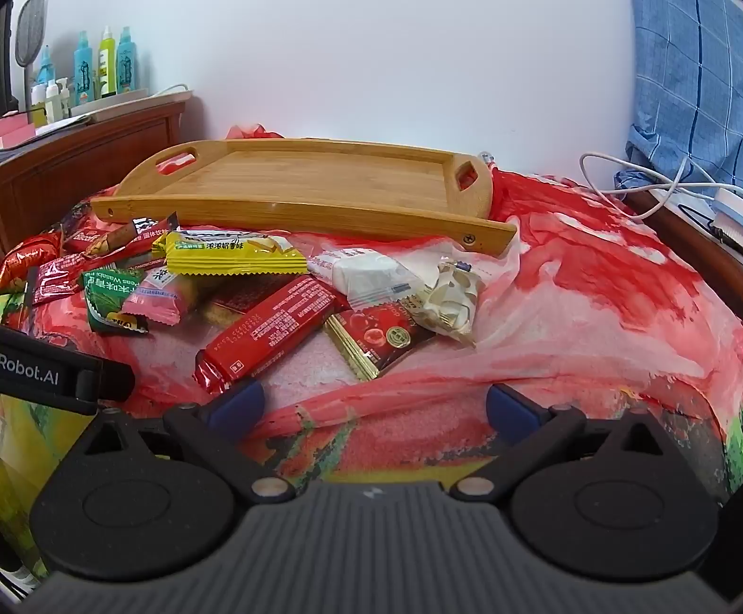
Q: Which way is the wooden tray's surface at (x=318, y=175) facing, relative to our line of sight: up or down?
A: Up
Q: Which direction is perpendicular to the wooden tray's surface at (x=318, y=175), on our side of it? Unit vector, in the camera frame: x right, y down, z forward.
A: (0.06, -0.80, -0.60)
